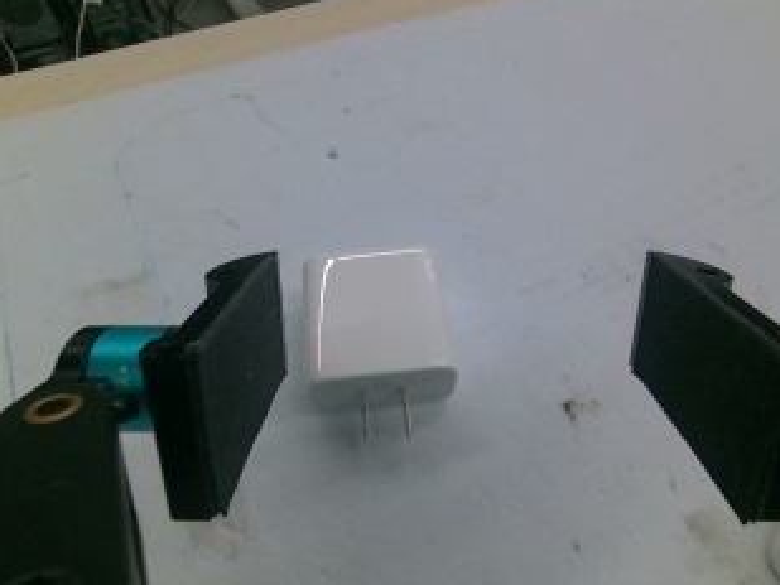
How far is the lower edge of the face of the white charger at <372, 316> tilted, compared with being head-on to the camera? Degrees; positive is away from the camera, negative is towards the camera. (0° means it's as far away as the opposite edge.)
-34
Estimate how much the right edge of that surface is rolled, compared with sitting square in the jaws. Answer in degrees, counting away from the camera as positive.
1
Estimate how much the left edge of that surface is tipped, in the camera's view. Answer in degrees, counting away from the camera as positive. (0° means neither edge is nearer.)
3
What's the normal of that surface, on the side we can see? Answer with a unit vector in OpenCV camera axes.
(-0.02, -0.59, -0.81)
